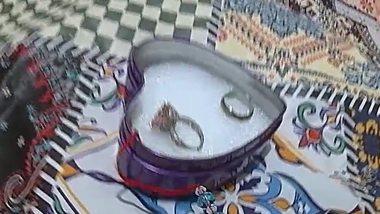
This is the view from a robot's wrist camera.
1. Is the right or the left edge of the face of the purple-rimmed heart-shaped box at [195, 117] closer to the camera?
left
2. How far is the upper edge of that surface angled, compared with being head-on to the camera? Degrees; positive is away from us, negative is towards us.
44
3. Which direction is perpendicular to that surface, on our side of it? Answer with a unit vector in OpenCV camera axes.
(0.24, -0.70, -0.68)
